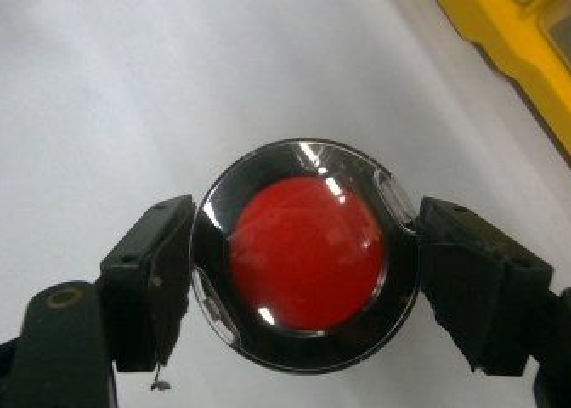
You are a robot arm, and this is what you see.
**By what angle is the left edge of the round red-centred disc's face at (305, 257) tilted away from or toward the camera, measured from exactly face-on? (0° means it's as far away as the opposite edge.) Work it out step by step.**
Normal (right, down, forward): [0.03, -0.06, -1.00]
Result: 5 degrees toward the camera

